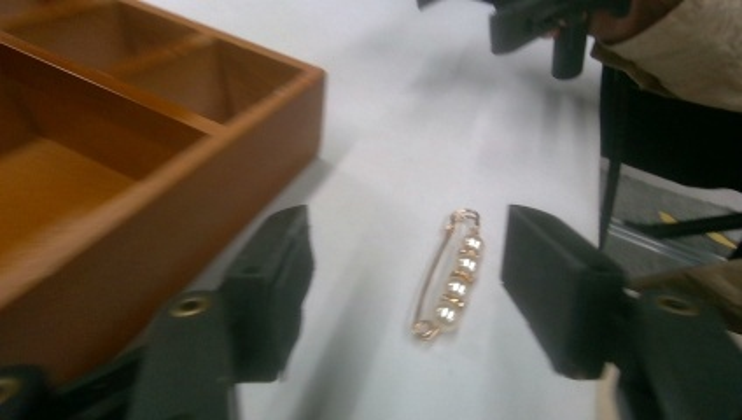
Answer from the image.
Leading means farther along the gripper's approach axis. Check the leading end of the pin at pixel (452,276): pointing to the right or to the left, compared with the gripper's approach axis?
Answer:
to the right
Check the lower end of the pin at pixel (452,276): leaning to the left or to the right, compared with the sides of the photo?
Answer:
to the left
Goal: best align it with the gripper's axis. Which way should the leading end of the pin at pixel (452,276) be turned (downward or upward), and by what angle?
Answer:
turn it 26° downward
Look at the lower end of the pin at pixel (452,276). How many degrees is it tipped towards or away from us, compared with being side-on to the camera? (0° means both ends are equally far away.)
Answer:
40° towards us
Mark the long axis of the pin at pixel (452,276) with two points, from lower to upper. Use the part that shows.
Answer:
(430,344) and (473,210)
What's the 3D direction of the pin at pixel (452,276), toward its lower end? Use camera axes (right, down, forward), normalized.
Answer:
x=-0.38, y=0.63, z=-0.67
